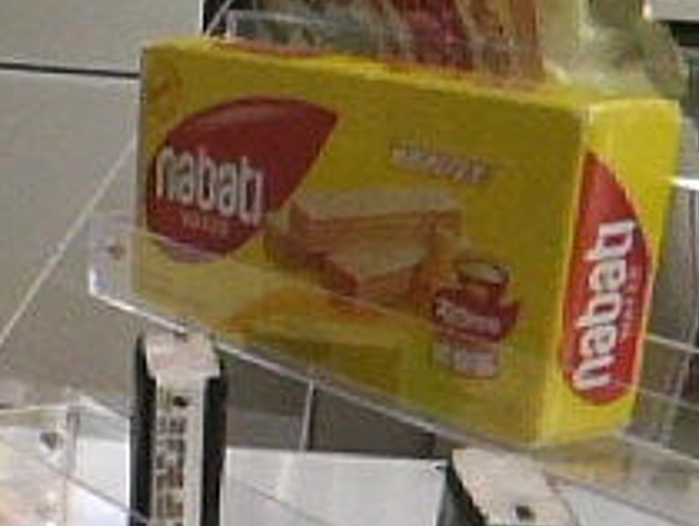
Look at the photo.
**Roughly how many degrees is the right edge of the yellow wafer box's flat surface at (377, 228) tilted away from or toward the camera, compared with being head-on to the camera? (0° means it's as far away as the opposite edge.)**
46 deg toward.

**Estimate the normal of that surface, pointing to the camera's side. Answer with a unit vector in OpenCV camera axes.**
(-0.73, 0.10, -0.68)

